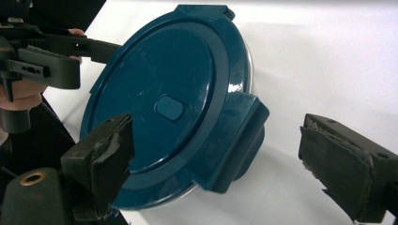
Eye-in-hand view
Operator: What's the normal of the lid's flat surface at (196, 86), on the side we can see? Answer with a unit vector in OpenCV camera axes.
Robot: [-0.51, -0.35, -0.79]
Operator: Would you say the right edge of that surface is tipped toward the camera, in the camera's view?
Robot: yes
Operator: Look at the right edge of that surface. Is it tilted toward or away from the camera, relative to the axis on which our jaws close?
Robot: toward
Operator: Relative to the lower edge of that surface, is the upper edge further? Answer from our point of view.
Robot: yes
